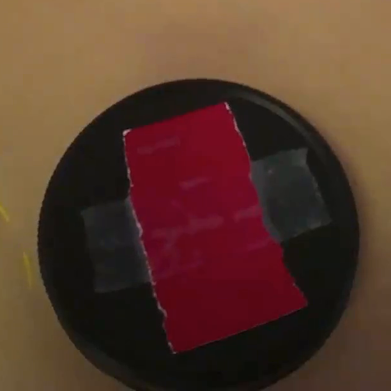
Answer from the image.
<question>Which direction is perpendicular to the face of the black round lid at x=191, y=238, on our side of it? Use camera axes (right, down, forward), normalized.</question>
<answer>x=-0.04, y=-0.34, z=-0.94</answer>
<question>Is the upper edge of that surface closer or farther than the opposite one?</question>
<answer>Farther.</answer>
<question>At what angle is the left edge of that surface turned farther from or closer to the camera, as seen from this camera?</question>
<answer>3° farther.</answer>
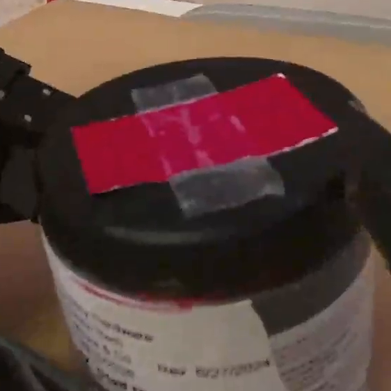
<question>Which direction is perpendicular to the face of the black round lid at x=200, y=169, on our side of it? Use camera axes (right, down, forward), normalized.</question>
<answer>x=-0.09, y=-0.79, z=-0.61</answer>
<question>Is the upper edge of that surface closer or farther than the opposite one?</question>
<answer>Farther.</answer>
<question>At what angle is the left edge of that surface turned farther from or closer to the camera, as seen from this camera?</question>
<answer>9° farther.</answer>
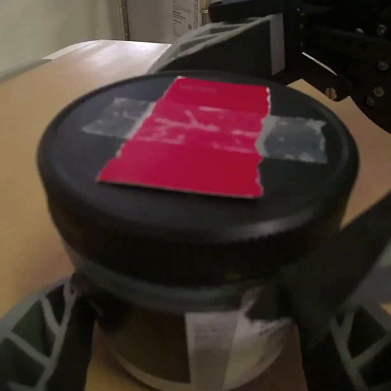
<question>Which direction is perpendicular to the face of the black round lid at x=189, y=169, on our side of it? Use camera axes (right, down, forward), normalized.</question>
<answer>x=0.02, y=-0.69, z=-0.72</answer>
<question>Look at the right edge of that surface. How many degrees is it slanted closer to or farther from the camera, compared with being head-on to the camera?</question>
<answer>1° farther.</answer>
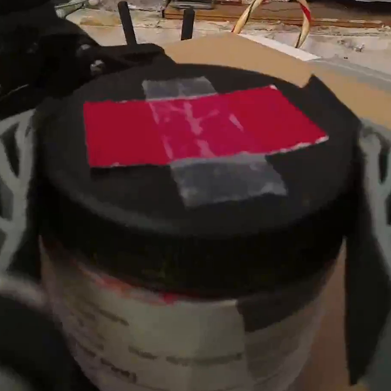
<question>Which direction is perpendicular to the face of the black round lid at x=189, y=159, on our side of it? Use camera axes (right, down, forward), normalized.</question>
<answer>x=0.03, y=-0.71, z=-0.71</answer>
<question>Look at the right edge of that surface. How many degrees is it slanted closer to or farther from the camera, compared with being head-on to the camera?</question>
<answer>2° farther.</answer>
